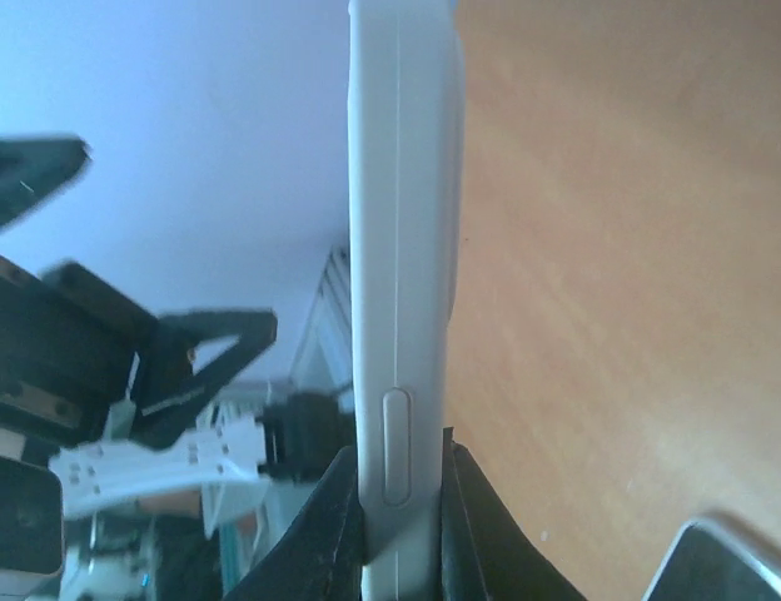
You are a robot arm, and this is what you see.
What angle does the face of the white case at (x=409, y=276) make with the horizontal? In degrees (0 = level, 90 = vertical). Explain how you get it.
Normal (right, down, forward): [0.05, 0.28, -0.96]
Up: [-0.87, -0.06, -0.50]
Result: 66°
